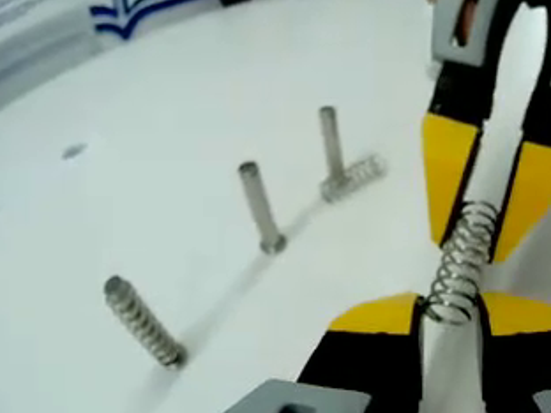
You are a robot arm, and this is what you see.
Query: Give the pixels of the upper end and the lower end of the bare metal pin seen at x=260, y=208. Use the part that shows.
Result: x=246, y=162 and x=277, y=253
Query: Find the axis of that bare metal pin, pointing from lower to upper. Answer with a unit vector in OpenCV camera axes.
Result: x=-0.23, y=-0.76, z=-0.61
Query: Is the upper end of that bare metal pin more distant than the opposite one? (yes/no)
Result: no
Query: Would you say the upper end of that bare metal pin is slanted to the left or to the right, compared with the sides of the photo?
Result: left
